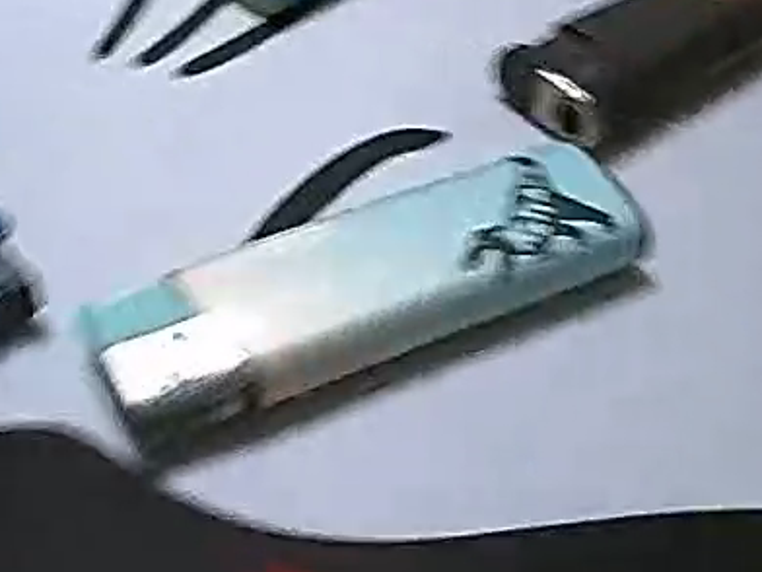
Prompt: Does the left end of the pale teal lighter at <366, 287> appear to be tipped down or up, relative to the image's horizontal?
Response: down

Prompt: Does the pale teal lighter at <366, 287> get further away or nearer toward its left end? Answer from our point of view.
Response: nearer

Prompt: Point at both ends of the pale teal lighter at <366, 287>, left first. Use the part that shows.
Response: <100, 394> and <632, 184>

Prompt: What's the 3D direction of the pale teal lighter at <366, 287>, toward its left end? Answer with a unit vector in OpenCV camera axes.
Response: [-0.87, 0.35, -0.36]

